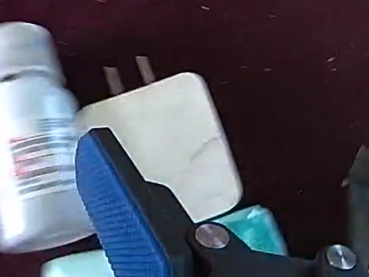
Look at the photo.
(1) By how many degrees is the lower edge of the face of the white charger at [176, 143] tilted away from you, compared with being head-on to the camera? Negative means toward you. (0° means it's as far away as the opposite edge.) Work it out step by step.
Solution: Normal (right, down, forward): (0.06, -0.26, -0.96)
Result: -15
